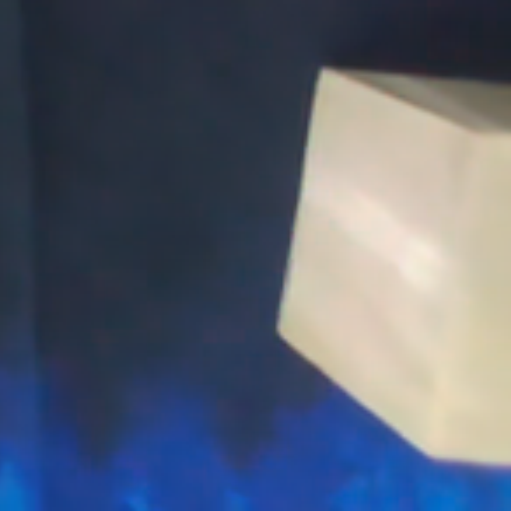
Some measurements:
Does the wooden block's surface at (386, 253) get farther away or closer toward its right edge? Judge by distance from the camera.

closer

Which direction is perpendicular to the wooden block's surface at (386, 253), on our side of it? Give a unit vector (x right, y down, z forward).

[-0.91, -0.06, -0.41]

